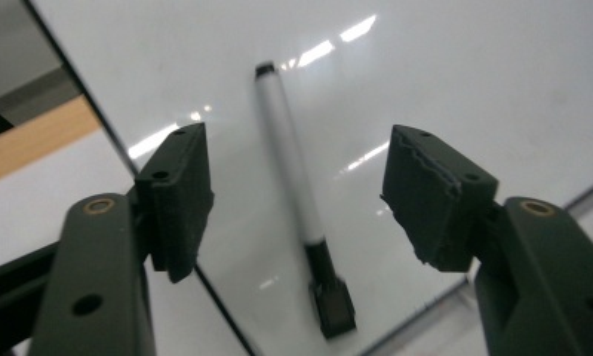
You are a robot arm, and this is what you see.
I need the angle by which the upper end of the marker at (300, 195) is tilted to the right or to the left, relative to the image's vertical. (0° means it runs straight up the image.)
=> to the left by 17 degrees
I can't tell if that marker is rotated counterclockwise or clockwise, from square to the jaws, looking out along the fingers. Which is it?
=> counterclockwise
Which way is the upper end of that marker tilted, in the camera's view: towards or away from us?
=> towards us
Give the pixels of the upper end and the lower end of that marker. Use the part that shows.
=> (260, 64) and (342, 334)
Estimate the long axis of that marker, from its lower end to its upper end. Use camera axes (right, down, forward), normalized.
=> x=-0.29, y=-0.95, z=-0.07
